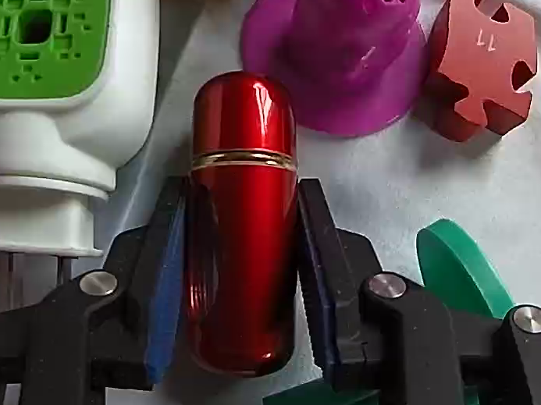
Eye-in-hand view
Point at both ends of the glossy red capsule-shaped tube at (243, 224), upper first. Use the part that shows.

(247, 71) and (238, 376)

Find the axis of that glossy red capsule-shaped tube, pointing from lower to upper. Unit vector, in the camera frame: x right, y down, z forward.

(0.02, -1.00, 0.04)

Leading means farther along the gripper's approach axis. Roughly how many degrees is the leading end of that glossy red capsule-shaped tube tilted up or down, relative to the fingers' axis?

up by 57 degrees

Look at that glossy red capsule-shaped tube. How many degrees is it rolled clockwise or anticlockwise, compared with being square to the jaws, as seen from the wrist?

clockwise by 2 degrees

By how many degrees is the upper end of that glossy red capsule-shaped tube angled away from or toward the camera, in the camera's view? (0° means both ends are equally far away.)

0 degrees

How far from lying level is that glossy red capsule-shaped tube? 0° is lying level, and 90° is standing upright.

7 degrees

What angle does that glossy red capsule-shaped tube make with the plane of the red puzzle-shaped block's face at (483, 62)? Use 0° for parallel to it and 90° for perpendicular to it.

7 degrees

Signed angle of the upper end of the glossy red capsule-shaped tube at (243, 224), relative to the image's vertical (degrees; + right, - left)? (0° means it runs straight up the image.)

2

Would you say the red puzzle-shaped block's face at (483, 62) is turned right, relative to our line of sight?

yes

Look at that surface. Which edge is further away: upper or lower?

upper

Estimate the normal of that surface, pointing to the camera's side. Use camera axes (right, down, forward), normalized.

(0.07, -0.17, -0.98)

